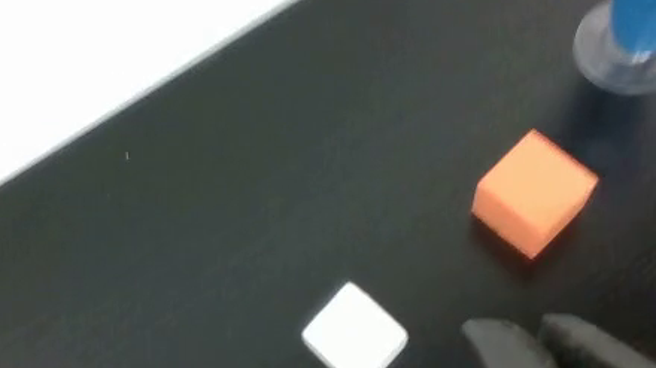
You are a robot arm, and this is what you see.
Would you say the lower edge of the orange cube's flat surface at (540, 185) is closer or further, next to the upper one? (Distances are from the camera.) Closer
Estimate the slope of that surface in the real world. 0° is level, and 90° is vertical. 6°
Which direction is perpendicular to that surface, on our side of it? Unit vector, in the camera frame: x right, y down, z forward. (-0.17, -0.36, -0.91)
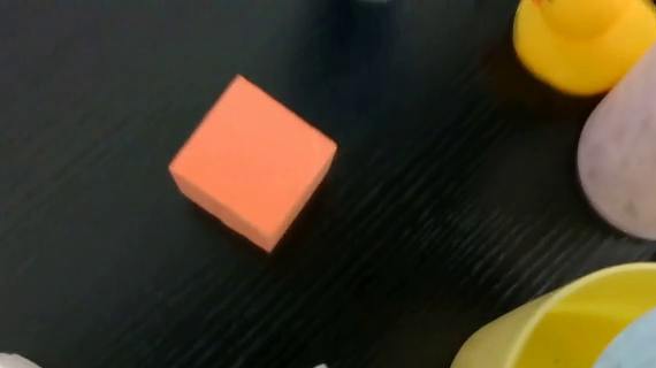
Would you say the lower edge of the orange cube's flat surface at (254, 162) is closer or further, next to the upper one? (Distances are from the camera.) Closer
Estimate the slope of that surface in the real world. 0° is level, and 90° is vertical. 3°
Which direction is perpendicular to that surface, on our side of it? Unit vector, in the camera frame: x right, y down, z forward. (0.08, -0.35, -0.93)
